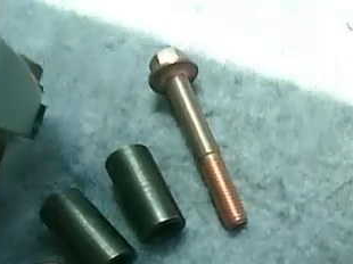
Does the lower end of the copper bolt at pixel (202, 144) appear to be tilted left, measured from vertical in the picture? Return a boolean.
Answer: false
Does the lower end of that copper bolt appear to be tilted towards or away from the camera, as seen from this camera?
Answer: towards
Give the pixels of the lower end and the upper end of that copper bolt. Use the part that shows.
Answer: (240, 229) and (160, 49)
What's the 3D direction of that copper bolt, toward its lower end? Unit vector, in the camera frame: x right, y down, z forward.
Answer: x=0.35, y=0.83, z=-0.43
